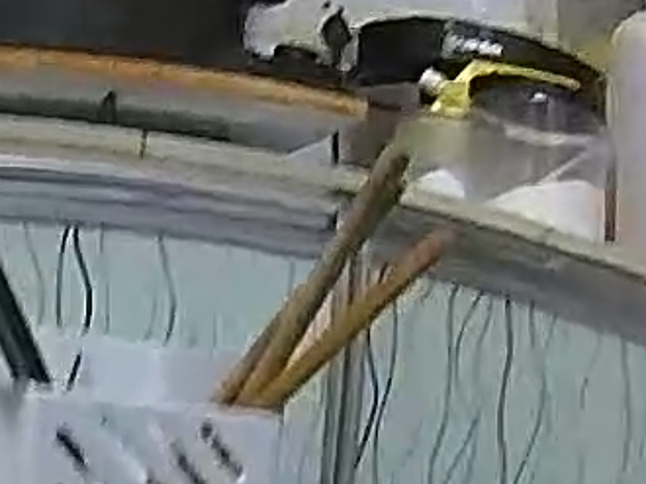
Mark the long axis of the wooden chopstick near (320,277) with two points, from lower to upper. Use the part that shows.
(230,409) and (410,148)
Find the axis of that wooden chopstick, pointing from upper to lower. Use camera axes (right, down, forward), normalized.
(-0.55, 0.83, 0.11)
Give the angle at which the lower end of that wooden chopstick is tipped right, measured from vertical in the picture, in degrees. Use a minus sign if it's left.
-35
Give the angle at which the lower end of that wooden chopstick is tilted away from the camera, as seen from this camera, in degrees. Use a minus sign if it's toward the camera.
8
